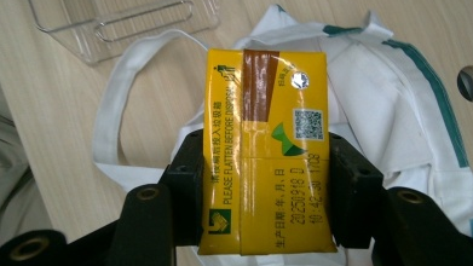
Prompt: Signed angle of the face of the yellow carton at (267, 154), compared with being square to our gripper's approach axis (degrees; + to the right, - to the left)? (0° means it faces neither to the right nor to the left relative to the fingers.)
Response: -1

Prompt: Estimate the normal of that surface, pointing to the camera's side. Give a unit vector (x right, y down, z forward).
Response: x=-0.01, y=-0.12, z=-0.99

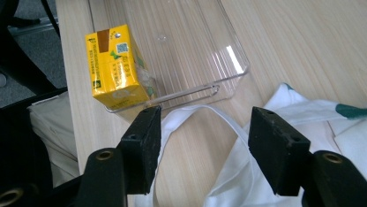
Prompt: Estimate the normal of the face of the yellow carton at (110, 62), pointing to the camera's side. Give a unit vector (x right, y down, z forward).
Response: x=-0.06, y=-0.30, z=-0.95

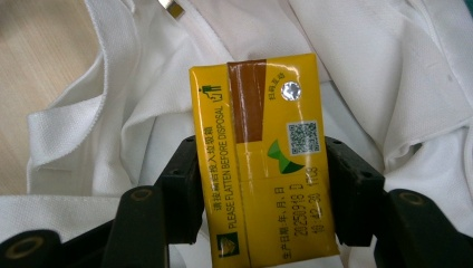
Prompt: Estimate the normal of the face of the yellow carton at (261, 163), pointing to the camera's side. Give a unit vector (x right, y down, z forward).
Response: x=0.02, y=0.06, z=-1.00

